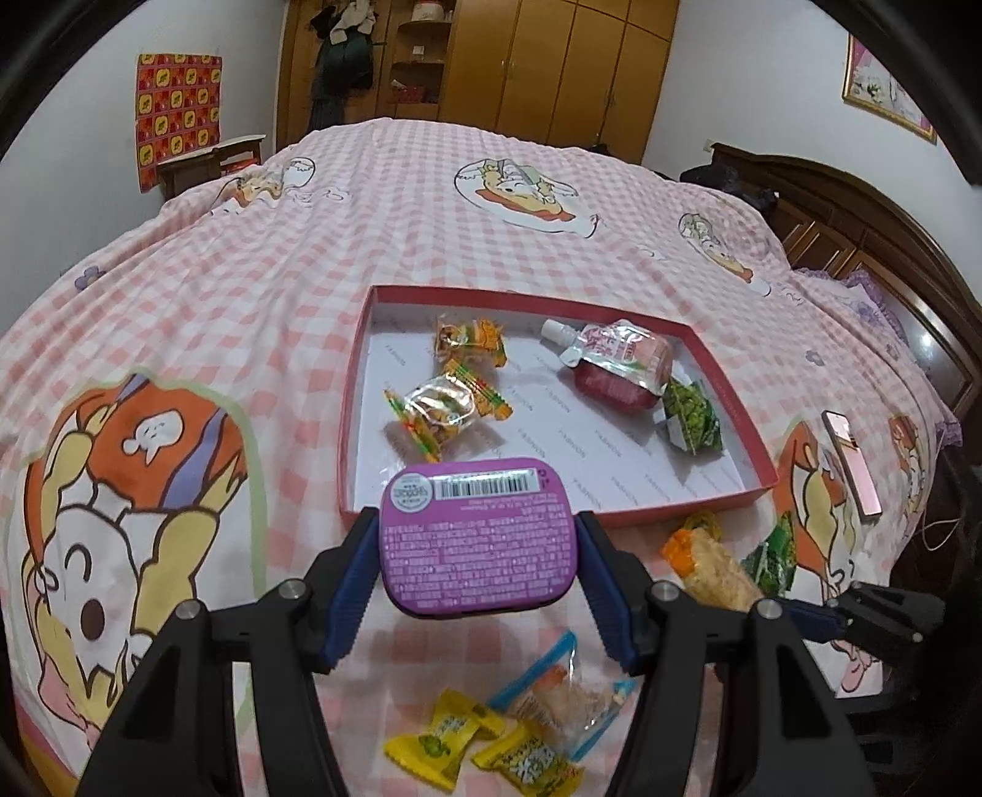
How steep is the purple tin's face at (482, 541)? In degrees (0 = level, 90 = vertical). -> 18°
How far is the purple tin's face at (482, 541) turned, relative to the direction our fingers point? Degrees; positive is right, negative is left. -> 1
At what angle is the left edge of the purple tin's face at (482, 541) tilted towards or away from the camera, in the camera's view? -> Towards by 2°
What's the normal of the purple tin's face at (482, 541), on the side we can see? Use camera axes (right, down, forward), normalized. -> (0.06, -0.49, -0.87)
